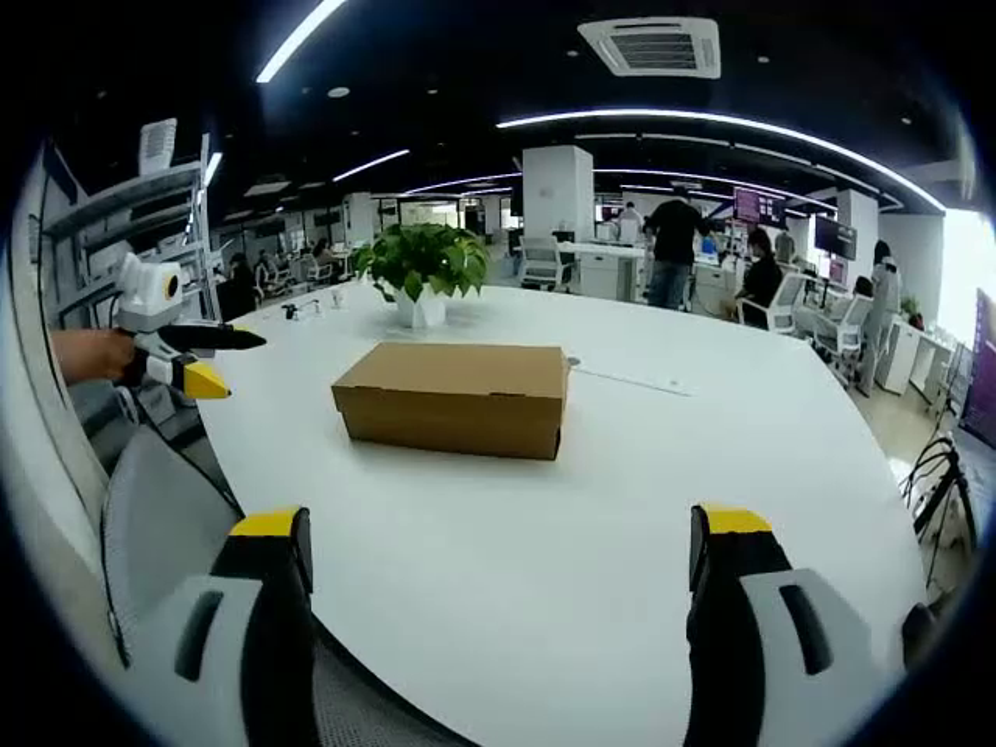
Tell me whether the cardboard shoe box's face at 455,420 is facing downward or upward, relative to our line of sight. down
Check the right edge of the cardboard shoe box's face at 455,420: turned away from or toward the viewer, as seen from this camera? toward
